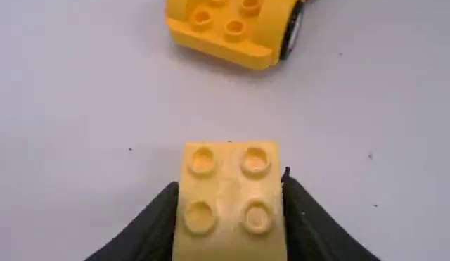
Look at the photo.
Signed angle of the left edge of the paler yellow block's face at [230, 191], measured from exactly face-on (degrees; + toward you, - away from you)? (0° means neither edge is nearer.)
-1
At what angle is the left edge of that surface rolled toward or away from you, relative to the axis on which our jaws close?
1° away
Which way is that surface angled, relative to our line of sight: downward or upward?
up
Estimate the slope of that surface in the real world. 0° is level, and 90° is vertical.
3°
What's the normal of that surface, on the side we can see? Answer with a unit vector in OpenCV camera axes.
x=-0.04, y=-0.38, z=-0.92
